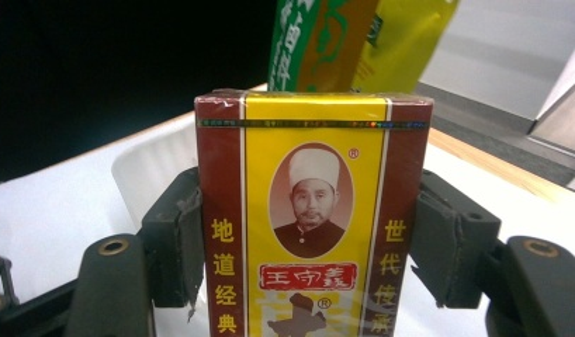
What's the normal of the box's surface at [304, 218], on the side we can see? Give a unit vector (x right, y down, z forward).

(0.04, 0.29, -0.95)

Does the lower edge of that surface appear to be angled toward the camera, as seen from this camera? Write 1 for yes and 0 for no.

0

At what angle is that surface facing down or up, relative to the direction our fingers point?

1 degree up.

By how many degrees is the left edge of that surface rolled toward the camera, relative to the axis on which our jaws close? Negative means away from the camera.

0

